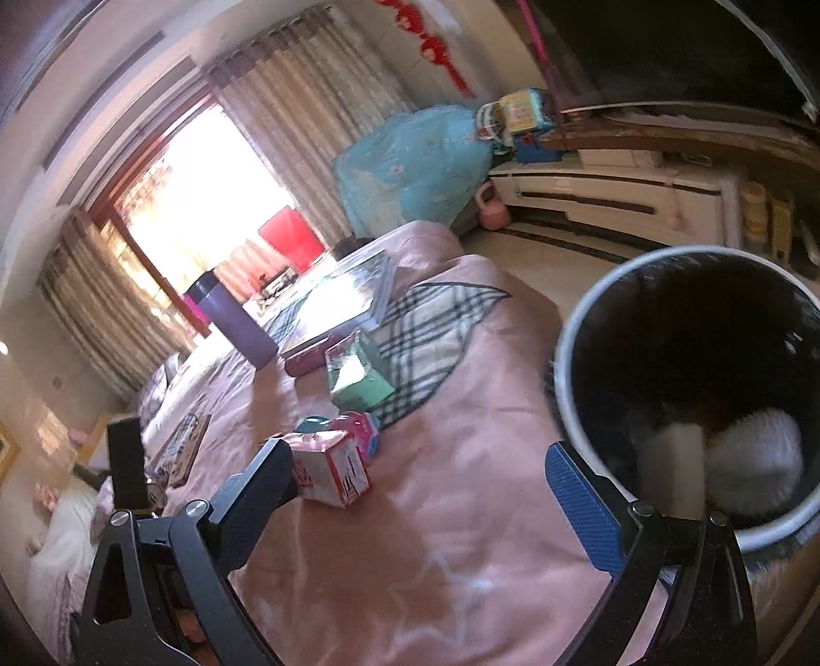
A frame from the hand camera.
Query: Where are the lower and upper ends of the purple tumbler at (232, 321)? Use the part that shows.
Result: (270, 362) and (197, 279)
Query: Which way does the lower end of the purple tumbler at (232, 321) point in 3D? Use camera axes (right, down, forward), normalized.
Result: (0.49, 0.72, 0.49)
